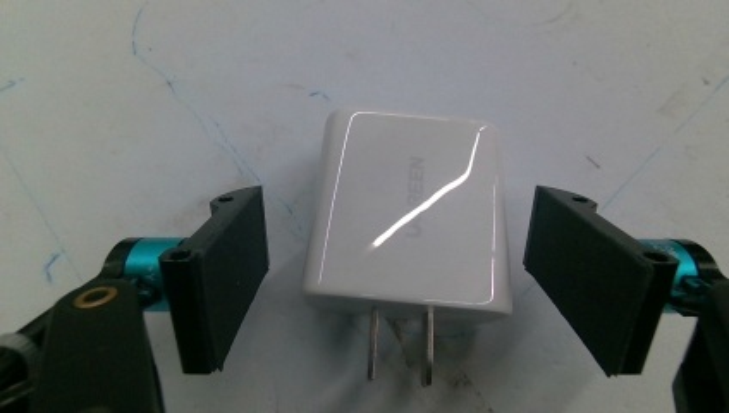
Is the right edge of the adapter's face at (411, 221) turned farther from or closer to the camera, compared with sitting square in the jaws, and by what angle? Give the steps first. Normal (right, down, forward): (0.03, -0.38, -0.93)
Line between the fingertips: (1.00, 0.00, 0.00)
Result: 2 deg farther from the camera
